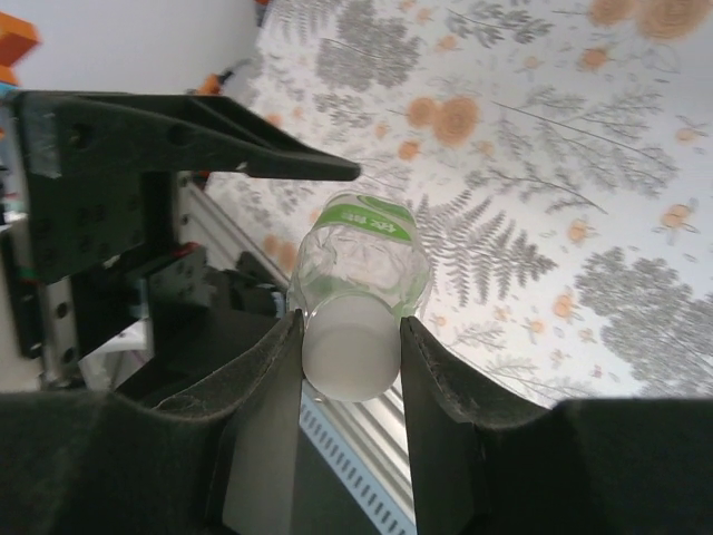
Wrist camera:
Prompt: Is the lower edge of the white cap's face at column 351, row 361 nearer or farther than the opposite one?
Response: Farther.

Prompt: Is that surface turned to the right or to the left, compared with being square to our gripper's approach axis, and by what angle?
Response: Right by 3 degrees.

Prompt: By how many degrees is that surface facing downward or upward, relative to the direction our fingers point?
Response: Up by 38 degrees.

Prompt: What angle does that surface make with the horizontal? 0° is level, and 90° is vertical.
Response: 46 degrees.

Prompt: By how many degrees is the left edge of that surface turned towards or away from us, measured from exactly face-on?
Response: Towards by 2 degrees.

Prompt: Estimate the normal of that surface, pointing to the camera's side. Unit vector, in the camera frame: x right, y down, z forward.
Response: (0.04, 0.21, -0.98)

